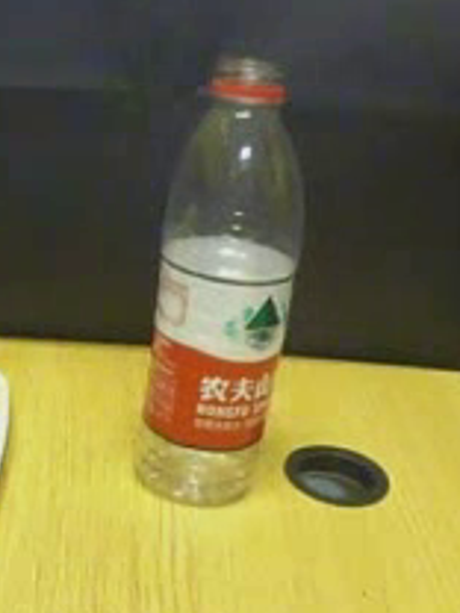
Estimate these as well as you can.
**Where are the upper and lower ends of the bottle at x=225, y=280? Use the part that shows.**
x=248, y=57 and x=184, y=502

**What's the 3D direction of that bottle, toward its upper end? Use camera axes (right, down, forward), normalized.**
(0.15, -0.97, -0.20)

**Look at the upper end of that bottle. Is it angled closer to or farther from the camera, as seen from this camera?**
Closer.

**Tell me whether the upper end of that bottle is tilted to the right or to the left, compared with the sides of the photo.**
Right.

